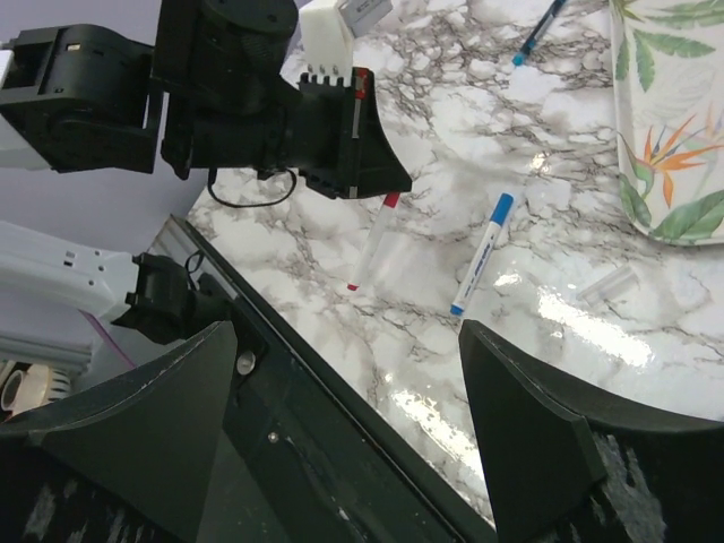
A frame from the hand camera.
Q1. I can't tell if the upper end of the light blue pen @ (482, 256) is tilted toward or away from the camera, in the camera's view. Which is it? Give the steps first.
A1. Ends: upper (509, 194); lower (455, 315)
Axis, lower to upper (right, down, forward): (0.42, -0.90, 0.08)
Result: away

